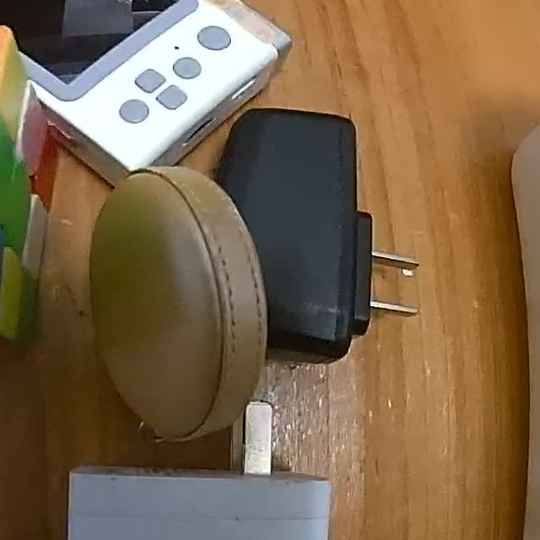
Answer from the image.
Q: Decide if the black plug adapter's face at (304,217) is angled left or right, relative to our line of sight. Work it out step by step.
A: Normal (right, down, forward): (0.19, -0.26, -0.95)
Result: Right
